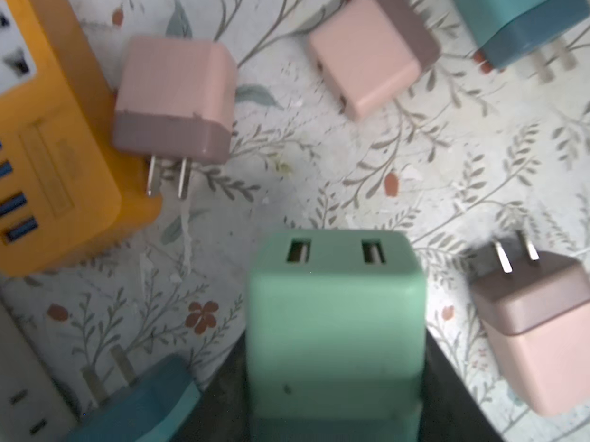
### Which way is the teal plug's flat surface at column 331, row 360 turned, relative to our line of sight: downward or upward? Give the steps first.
Normal (right, down, forward): (-0.13, 0.31, -0.94)
Result: Down

